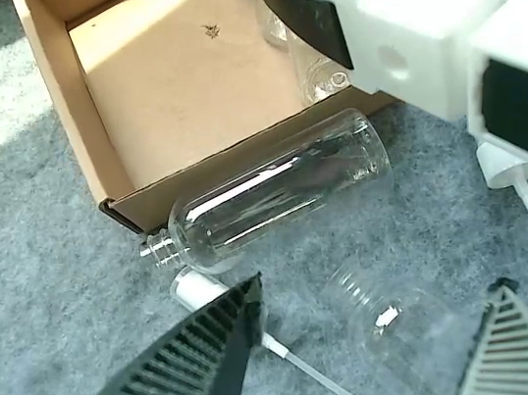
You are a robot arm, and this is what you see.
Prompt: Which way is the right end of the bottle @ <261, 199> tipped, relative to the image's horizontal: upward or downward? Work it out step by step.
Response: Ends: right <373, 129>; left <150, 268>
Result: up

